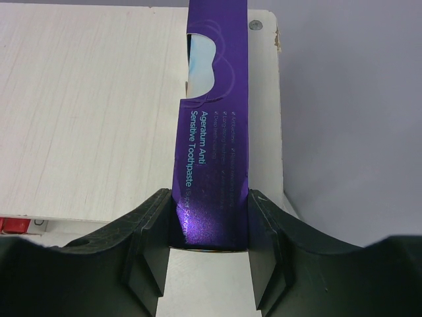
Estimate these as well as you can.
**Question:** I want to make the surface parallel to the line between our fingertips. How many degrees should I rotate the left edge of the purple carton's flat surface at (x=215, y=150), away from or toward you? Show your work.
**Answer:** Normal (right, down, forward): (-0.03, -0.33, -0.94)
Line between the fingertips: (1.00, 0.00, 0.01)
Result: Turn it 2° toward me.

